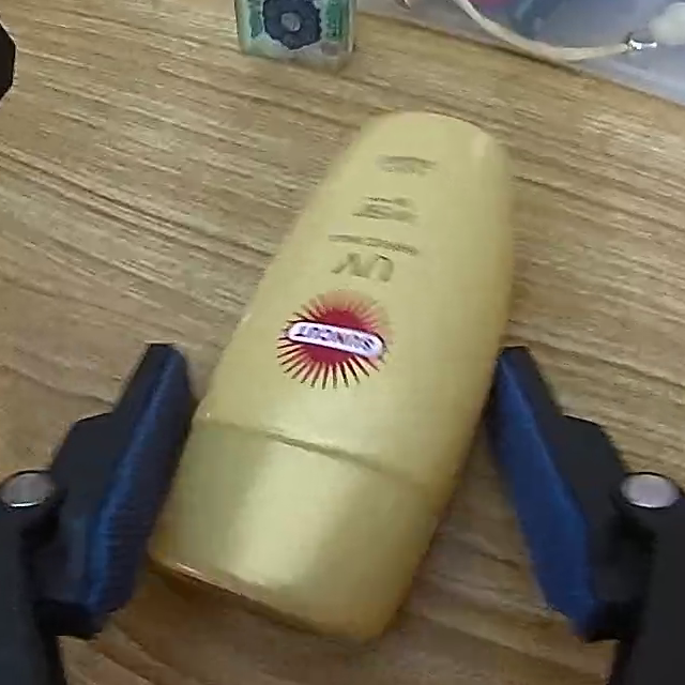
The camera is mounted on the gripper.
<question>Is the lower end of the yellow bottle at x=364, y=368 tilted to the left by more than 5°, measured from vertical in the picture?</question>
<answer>Yes</answer>
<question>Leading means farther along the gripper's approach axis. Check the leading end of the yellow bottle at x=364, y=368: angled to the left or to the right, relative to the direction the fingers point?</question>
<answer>To the right</answer>
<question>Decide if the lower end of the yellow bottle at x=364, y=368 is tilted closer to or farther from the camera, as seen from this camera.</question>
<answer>Closer to the camera</answer>
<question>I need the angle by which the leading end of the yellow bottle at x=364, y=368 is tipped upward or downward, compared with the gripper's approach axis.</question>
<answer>Upward by 35°</answer>
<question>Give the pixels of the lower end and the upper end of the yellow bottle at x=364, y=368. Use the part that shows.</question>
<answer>x=263, y=611 and x=456, y=119</answer>
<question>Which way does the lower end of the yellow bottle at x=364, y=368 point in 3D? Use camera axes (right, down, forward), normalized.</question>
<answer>[-0.34, 0.83, -0.44]</answer>
